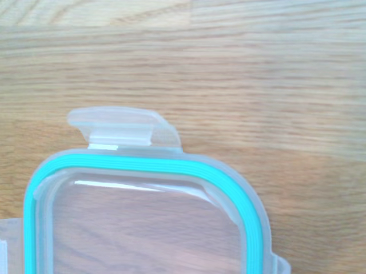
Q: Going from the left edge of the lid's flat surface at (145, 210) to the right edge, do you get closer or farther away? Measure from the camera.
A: Closer.
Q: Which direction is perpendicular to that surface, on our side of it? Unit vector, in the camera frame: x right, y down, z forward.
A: (-0.33, 0.03, -0.94)
